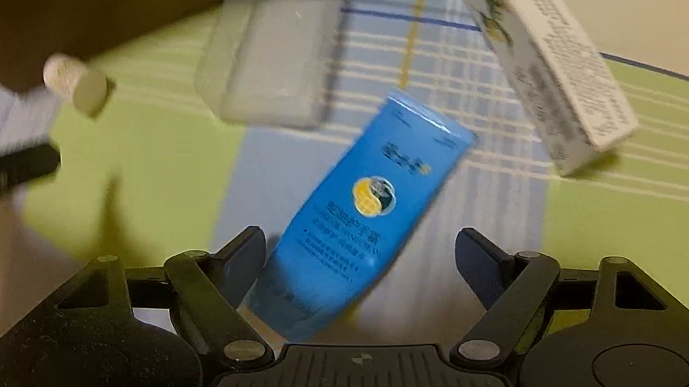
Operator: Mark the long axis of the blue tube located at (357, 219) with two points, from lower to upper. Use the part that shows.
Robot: (273, 328) and (439, 107)
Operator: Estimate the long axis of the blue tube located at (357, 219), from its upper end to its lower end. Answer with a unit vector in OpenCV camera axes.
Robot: x=-0.60, y=0.79, z=-0.11
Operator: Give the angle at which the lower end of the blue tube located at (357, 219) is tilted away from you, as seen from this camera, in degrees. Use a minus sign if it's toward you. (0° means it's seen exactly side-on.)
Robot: -5
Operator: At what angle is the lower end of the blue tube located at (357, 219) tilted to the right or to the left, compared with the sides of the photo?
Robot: Left by 37°
